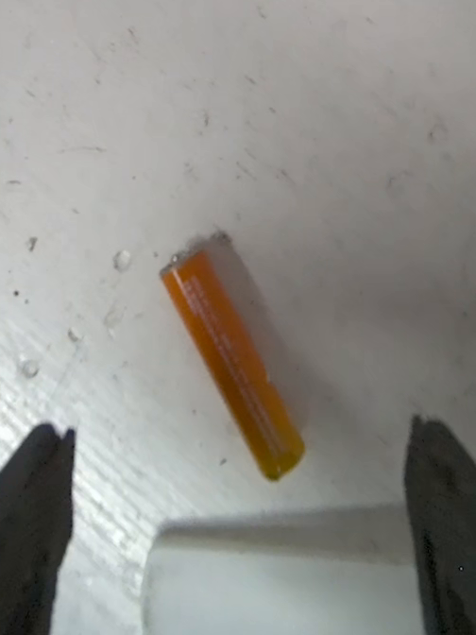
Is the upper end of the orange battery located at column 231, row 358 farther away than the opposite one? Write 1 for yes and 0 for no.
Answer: 0
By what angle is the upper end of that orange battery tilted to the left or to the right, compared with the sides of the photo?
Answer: 27 degrees left
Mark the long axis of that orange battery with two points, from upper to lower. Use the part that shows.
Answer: column 179, row 256 and column 289, row 471
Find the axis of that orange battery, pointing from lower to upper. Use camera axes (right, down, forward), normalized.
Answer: x=-0.50, y=-0.85, z=-0.15
